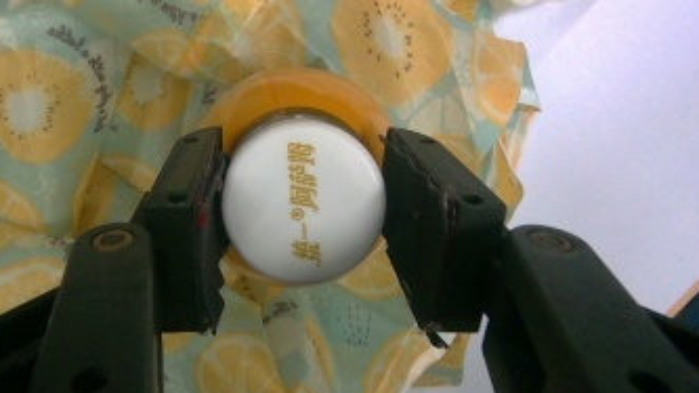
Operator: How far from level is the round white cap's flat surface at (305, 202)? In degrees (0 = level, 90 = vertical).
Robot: 1°.
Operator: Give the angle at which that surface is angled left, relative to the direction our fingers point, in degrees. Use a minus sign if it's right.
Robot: 2
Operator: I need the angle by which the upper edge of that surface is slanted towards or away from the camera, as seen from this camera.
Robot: 11° towards.
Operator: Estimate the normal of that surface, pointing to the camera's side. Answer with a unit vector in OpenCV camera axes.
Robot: x=0.15, y=0.18, z=-0.97
